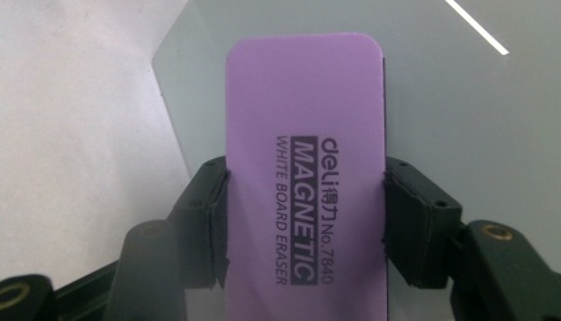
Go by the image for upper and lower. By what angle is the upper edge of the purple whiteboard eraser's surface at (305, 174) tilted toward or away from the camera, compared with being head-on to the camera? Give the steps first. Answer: Normal (right, down, forward): (-0.11, -0.09, -0.99)
Result: away from the camera by 2 deg
